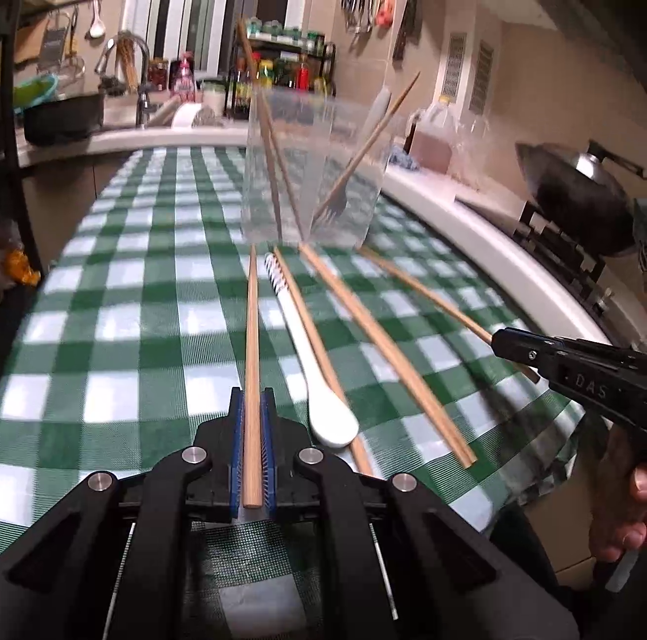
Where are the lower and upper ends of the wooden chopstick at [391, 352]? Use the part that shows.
[470, 465] and [299, 244]
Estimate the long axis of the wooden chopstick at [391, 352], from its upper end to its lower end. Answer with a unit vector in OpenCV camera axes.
x=0.47, y=0.65, z=-0.60
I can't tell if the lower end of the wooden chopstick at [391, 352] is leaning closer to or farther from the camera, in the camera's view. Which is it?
closer to the camera
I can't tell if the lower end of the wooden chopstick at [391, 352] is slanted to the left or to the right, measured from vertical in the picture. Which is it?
to the right
